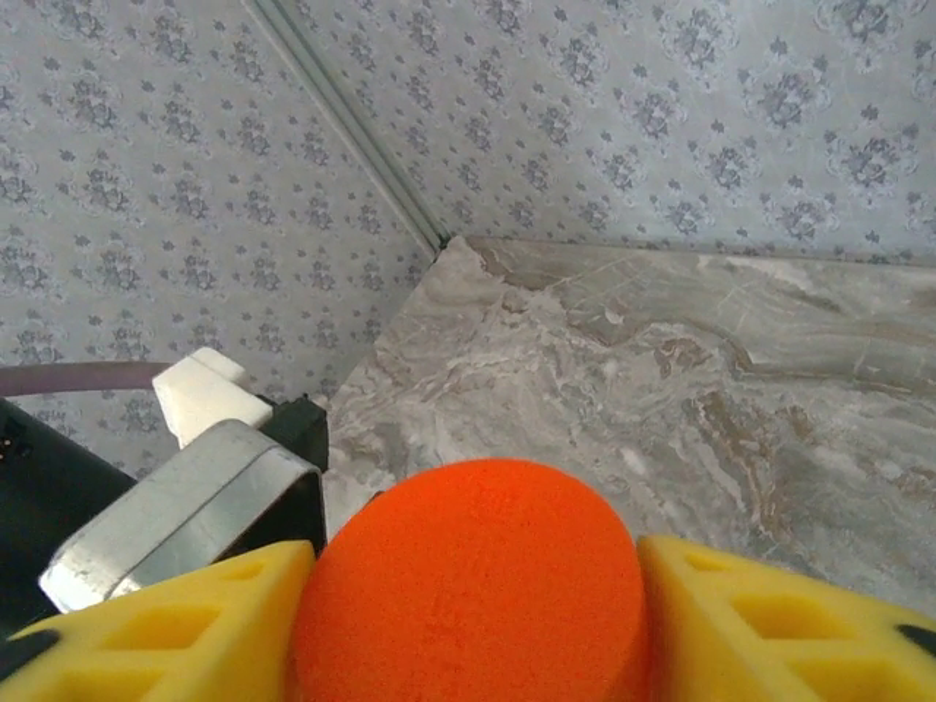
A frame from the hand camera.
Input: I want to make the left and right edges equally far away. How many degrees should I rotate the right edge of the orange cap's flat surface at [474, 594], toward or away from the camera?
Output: Turn it away from the camera by 7 deg
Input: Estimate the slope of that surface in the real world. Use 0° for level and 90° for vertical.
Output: 23 deg
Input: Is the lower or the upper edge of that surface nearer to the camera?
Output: Lower
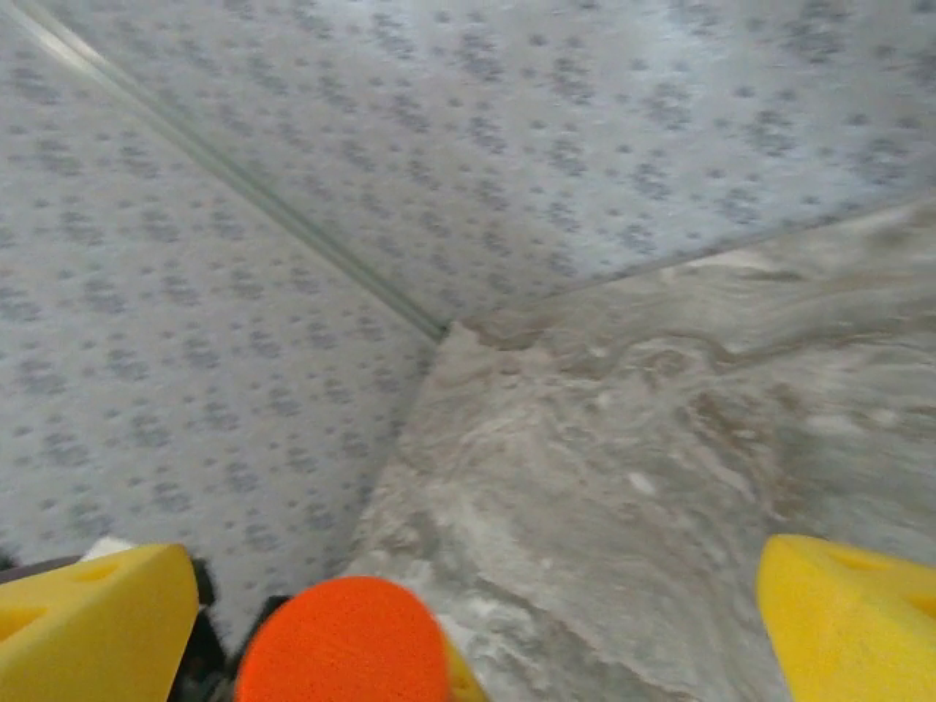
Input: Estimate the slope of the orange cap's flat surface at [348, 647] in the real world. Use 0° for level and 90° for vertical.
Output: 45 deg
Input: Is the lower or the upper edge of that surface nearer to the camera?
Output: Lower
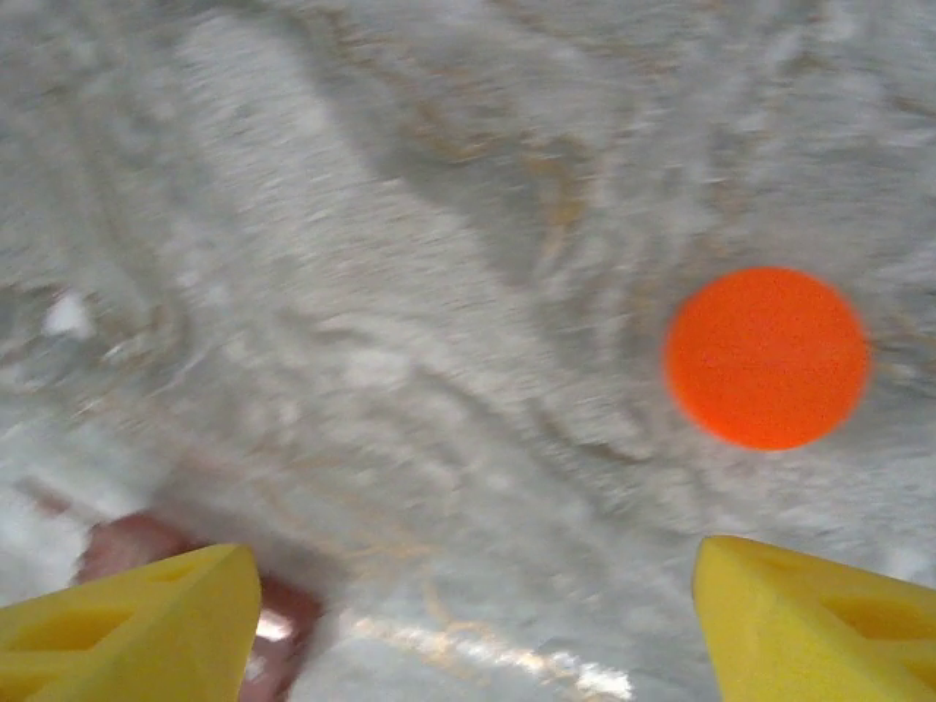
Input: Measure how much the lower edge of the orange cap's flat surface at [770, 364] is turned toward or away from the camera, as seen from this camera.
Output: Toward by 2 deg
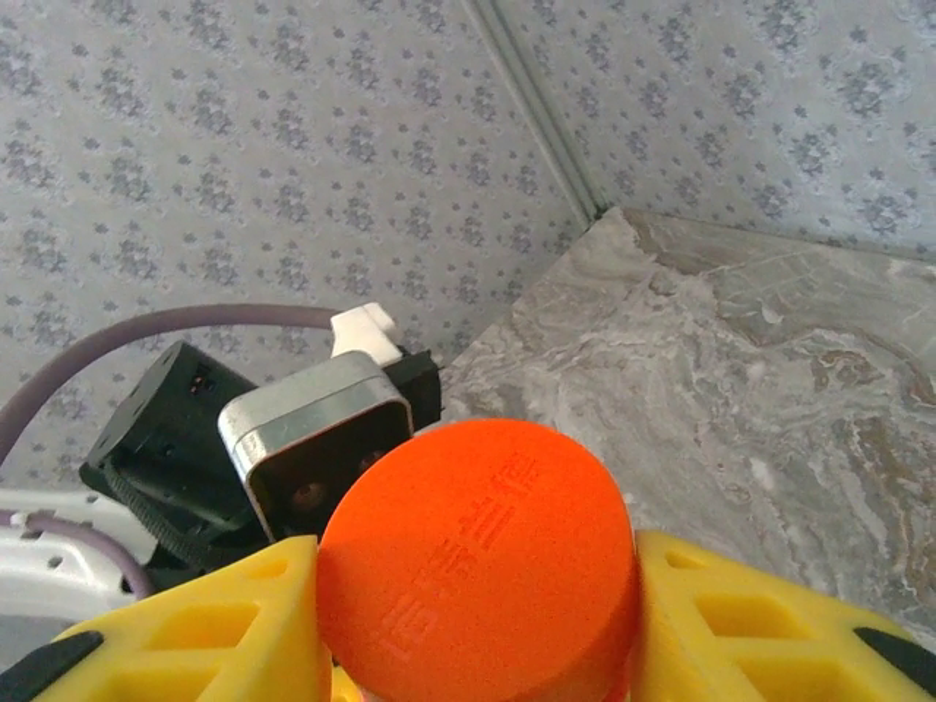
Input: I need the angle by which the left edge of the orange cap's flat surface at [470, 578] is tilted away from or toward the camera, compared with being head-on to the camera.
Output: Away by 7 deg
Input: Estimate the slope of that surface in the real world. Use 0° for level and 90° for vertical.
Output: 25 deg
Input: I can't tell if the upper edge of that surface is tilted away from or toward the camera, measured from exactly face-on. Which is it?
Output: Away
